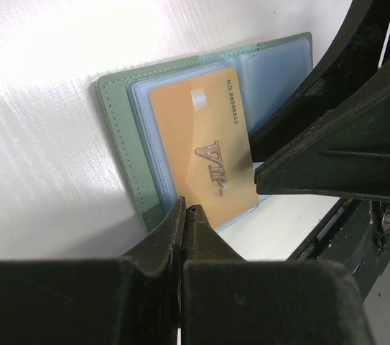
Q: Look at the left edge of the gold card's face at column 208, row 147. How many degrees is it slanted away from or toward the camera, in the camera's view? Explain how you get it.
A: Normal (right, down, forward): [0.53, 0.14, -0.84]
Result: Toward by 35 deg
